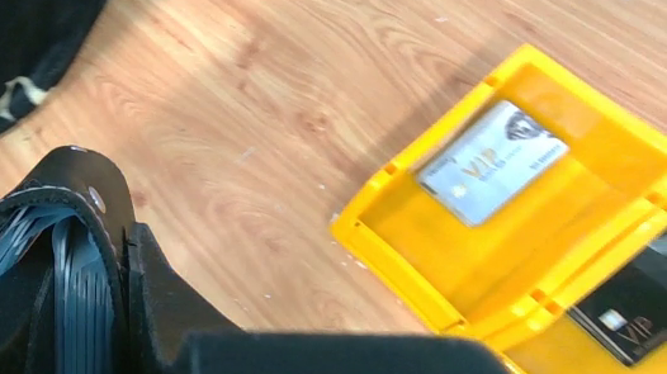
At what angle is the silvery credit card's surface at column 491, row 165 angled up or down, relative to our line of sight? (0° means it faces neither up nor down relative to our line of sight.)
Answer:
13 degrees up
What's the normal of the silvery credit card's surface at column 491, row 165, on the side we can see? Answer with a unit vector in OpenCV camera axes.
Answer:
(0.03, -0.17, -0.98)
